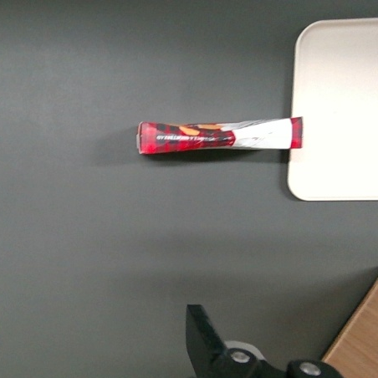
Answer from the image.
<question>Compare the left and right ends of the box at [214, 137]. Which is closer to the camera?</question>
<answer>Left</answer>
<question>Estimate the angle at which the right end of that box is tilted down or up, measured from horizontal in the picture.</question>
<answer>Up by 2°</answer>
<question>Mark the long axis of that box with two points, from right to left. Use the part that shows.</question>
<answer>[303, 134] and [136, 139]</answer>
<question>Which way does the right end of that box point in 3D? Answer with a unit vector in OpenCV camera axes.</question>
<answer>(0.98, -0.03, 0.19)</answer>
